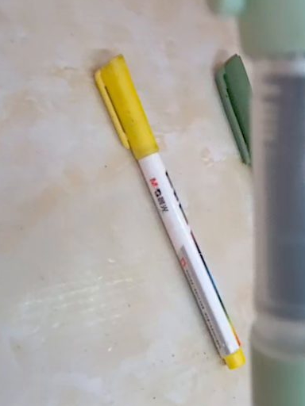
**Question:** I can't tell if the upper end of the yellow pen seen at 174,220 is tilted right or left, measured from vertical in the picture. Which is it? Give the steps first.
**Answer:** Ends: upper 105,60; lower 237,367
Result: left

